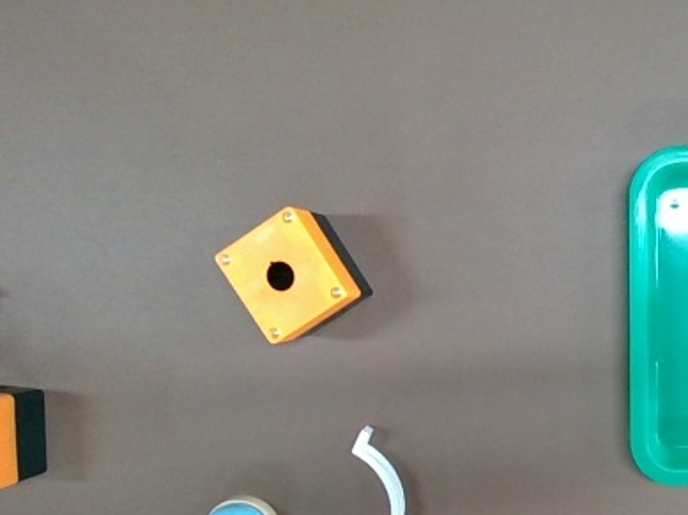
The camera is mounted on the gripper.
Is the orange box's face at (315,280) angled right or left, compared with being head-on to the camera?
left
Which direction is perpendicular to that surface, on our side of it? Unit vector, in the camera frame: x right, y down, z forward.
(-0.35, -0.02, -0.94)
